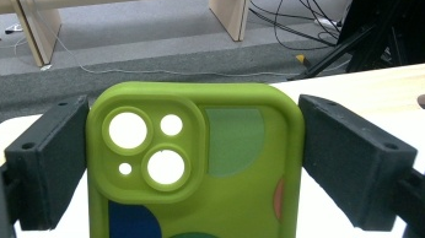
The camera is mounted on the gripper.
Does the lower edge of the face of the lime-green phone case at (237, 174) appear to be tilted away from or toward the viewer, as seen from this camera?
away from the viewer
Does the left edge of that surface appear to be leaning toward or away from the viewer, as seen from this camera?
toward the viewer
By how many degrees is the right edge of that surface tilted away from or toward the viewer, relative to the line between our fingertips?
away from the viewer by 1 degree
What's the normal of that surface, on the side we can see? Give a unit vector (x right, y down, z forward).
(0.16, 0.24, -0.96)
